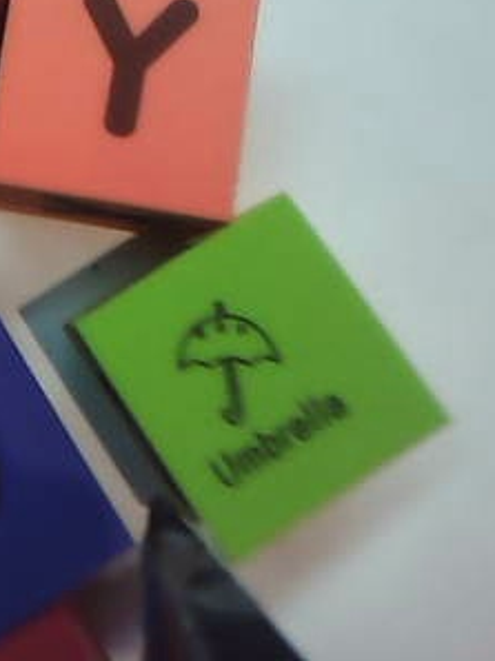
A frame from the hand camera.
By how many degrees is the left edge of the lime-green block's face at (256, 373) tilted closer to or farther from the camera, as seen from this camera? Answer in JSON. {"direction": "closer", "degrees": 14}
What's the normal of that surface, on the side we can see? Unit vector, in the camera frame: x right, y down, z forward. [0.24, -0.01, -0.97]
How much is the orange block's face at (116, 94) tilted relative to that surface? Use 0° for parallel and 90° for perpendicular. 0°
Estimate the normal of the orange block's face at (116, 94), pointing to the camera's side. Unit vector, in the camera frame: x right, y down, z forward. [0.23, -0.01, -0.97]
